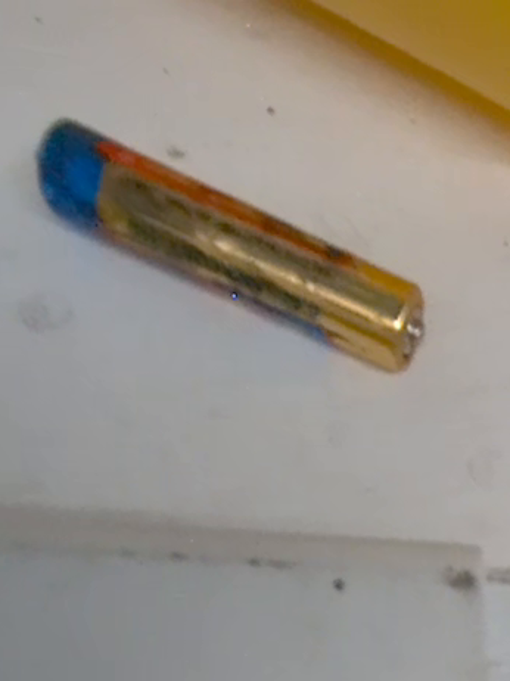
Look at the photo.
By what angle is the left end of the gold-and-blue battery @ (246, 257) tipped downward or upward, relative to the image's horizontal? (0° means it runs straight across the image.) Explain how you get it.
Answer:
Ends: left (37, 156); right (420, 340)
Result: Upward by 26°.
